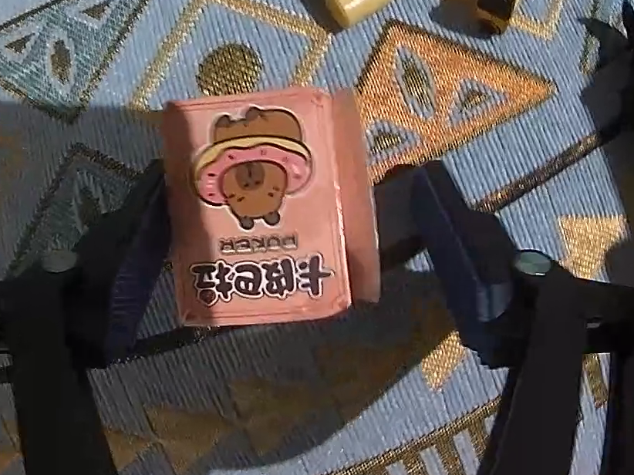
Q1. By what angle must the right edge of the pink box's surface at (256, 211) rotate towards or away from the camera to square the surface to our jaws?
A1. turn it away from the camera by 3 deg

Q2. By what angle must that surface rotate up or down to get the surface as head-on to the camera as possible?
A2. turn it up by 5 deg

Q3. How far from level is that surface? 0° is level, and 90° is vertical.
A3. 5 deg

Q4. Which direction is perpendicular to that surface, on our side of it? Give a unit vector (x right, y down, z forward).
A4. [0.01, 0.15, -0.99]

